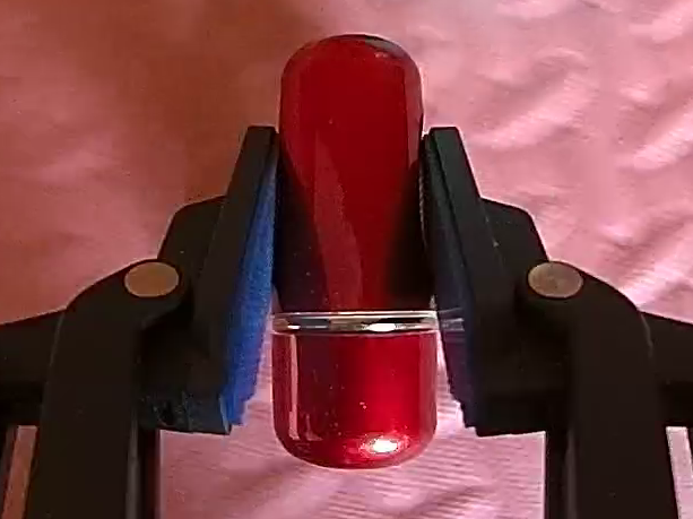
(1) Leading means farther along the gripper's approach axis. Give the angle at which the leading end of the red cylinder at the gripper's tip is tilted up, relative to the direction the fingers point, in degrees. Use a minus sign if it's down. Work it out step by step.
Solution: Ends: upper <346, 36>; lower <358, 468>
Axis, lower to upper (right, down, forward): (-0.03, -1.00, 0.08)
Fingers: (0.00, -0.63, 0.77)
Result: 46
